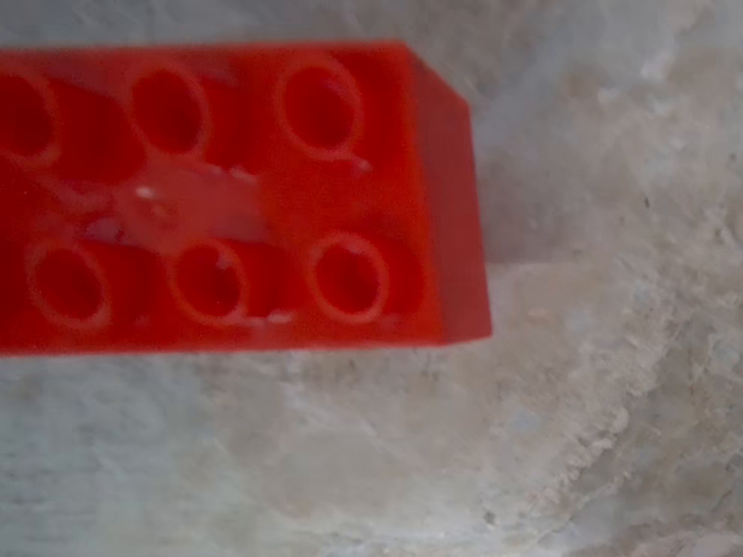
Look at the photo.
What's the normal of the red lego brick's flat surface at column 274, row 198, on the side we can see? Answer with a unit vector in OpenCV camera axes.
x=-0.49, y=-0.05, z=-0.87
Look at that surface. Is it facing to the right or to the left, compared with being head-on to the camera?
Left
